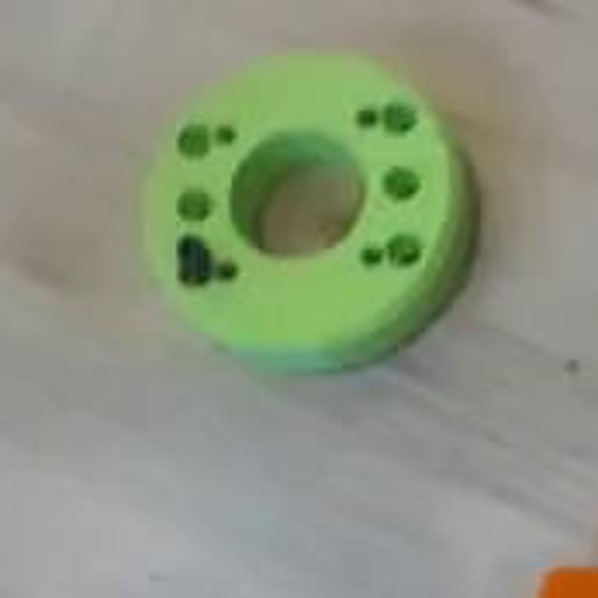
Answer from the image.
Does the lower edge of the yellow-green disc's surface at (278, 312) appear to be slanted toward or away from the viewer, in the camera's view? toward
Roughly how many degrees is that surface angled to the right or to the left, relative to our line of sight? left by 20 degrees
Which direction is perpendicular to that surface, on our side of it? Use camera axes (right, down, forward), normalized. x=-0.30, y=-0.39, z=-0.87
